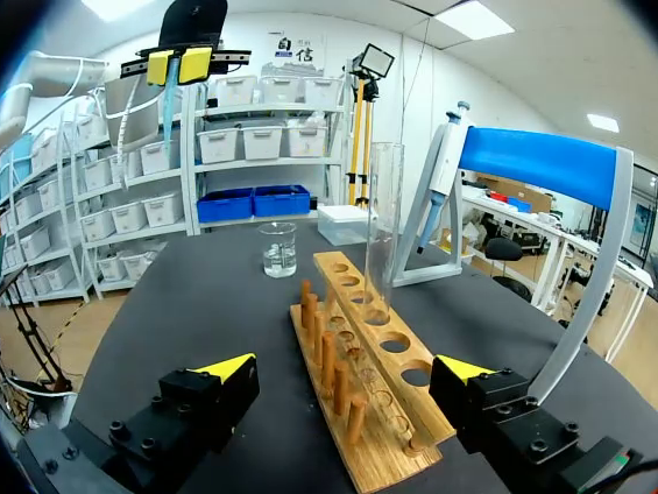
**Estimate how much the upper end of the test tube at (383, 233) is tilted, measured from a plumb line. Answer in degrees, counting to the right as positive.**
-2

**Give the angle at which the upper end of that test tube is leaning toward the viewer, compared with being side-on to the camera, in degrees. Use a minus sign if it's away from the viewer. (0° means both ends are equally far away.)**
22

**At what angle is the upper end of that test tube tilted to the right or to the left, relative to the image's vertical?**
3 deg right

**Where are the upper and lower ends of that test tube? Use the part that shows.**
(386, 143) and (376, 324)

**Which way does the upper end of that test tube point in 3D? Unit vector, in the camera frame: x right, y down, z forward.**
(-0.03, -0.92, -0.38)

